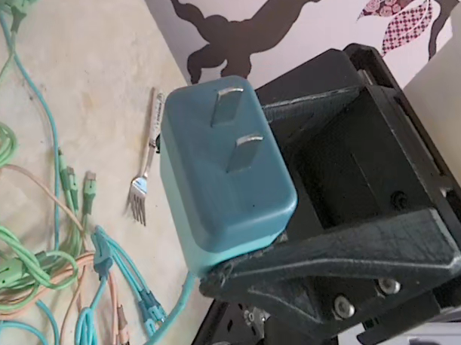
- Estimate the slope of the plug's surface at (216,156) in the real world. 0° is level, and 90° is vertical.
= 49 degrees
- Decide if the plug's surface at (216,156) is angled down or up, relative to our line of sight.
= up
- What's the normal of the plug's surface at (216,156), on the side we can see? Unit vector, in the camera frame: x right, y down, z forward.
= x=0.13, y=-0.36, z=-0.92
